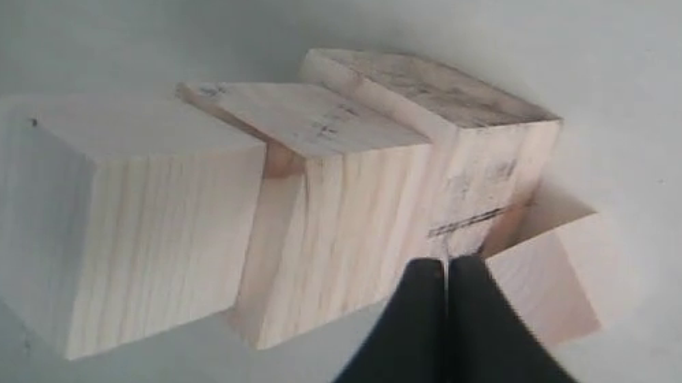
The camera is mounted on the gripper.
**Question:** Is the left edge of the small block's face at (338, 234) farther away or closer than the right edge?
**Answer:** closer

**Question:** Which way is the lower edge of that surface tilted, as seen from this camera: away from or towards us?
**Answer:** away

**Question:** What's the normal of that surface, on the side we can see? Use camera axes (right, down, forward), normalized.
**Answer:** [0.69, 0.43, -0.58]

